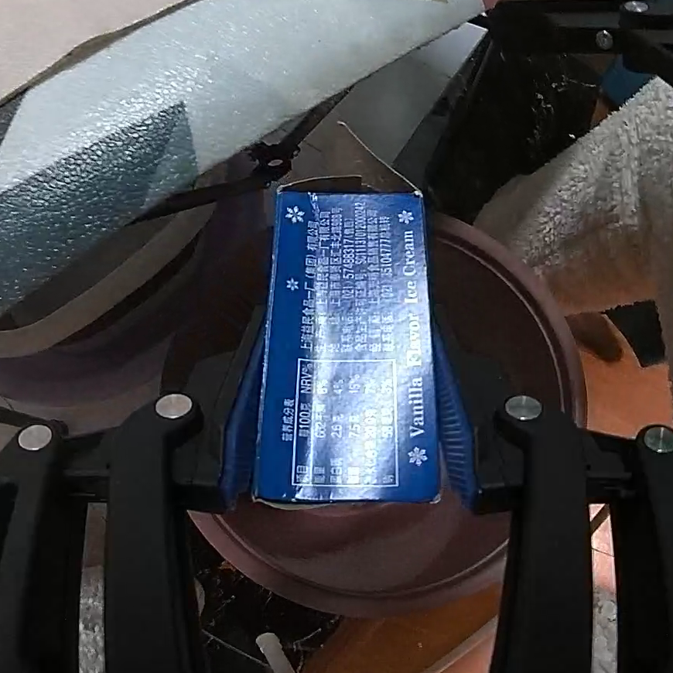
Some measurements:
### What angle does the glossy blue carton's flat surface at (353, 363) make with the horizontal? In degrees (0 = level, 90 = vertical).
10 deg

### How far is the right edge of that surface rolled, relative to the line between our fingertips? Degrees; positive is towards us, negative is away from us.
0

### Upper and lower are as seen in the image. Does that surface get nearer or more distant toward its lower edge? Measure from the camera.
nearer

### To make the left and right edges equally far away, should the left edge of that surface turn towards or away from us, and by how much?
turn it 2 deg away from us

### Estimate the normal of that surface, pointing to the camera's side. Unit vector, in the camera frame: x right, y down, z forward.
[0.00, -0.37, -0.93]

